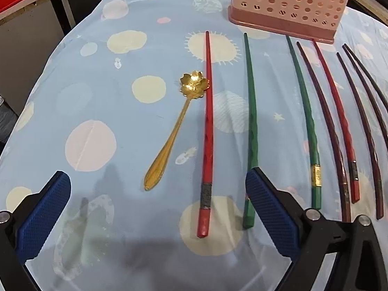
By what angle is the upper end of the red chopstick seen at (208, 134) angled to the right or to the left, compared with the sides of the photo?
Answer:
1 deg to the right
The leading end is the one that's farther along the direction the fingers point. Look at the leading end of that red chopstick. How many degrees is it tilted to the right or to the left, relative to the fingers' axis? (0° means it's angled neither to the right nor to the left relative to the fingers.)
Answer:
11 deg to the right
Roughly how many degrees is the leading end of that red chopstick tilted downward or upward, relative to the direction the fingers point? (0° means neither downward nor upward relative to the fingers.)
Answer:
37 deg upward
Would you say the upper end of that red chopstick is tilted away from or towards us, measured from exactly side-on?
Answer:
away from us
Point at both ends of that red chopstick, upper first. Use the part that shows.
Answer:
(207, 30) and (201, 237)
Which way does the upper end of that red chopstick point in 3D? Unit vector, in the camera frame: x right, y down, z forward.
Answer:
(0.06, -0.88, 0.48)
